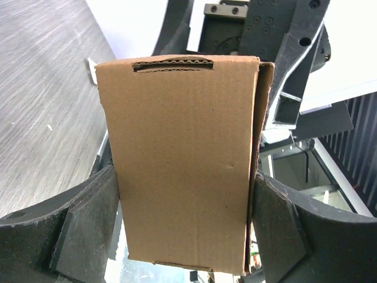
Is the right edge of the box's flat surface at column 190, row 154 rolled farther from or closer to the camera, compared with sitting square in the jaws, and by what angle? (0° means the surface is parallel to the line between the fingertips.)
Closer to the camera by 9 deg.
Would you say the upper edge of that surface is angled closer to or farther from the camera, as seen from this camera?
Closer to the camera.
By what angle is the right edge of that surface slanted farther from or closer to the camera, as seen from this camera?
Closer to the camera by 8 deg.
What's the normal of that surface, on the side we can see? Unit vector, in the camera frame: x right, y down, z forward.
[-0.14, 0.34, -0.93]
